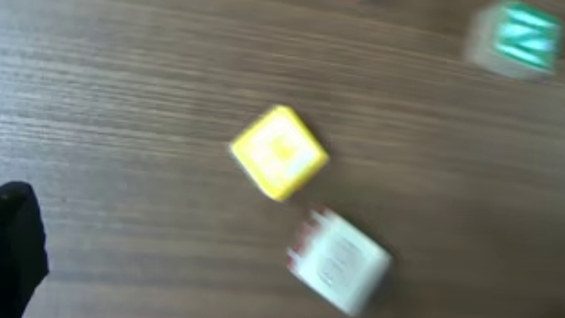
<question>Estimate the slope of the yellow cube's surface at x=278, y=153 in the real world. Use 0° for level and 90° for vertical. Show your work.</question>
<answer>Normal (right, down, forward): (0.13, 0.04, -0.99)
Up: (0.13, -0.01, -0.99)
Result: 2 degrees</answer>
